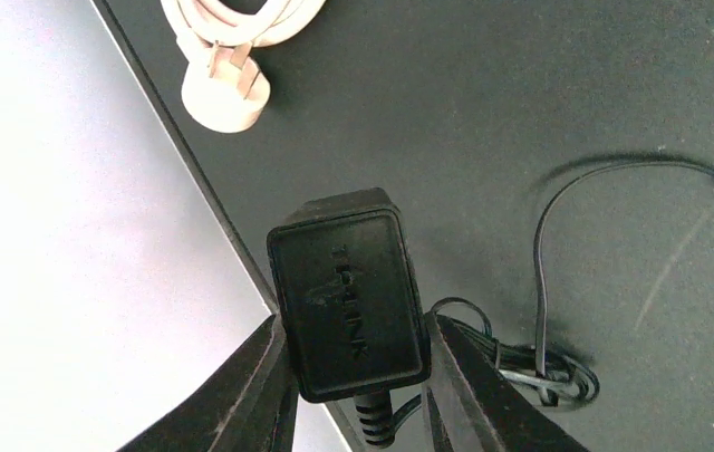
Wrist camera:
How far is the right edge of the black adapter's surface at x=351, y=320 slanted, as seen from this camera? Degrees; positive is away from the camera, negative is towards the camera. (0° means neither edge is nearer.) -2
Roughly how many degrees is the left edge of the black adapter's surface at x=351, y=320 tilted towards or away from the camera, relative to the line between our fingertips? 0 degrees.
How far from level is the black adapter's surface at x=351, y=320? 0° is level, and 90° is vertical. 37 degrees.
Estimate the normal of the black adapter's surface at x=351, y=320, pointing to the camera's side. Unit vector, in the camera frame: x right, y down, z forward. x=-0.01, y=0.06, z=-1.00
